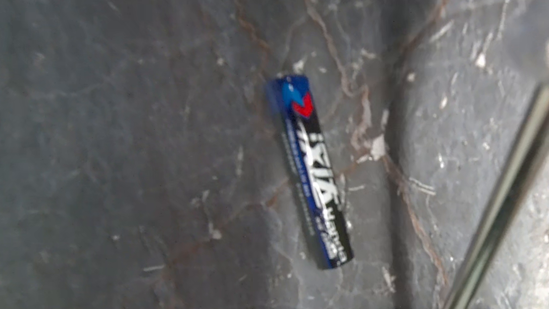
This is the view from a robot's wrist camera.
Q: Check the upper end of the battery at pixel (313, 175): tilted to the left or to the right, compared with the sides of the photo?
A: left
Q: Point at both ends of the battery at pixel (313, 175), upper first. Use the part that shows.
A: (287, 75) and (337, 266)
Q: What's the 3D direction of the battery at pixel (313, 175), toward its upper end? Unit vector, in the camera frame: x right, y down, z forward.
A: x=-0.25, y=-0.97, z=0.04
